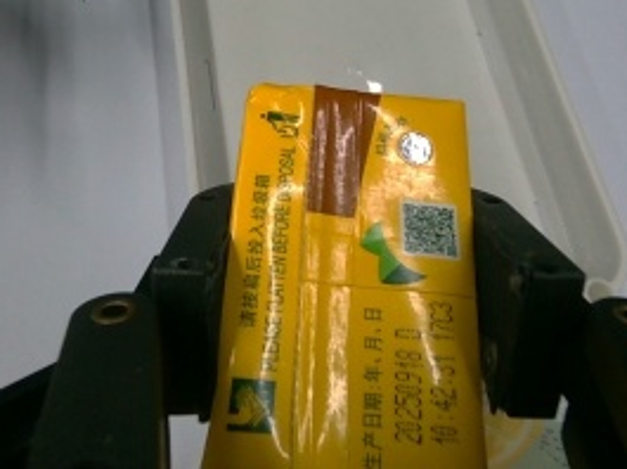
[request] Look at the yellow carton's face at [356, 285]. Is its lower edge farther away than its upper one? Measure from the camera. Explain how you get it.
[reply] Normal (right, down, forward): (0.04, -0.29, -0.96)
Result: No.
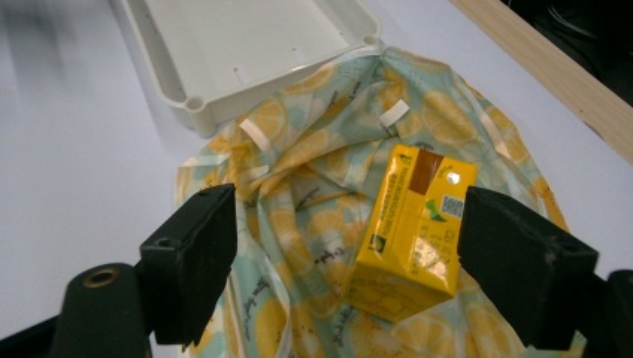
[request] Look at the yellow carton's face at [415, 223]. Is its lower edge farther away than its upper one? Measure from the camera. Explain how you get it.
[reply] Normal (right, down, forward): (0.01, -0.49, -0.87)
Result: No.
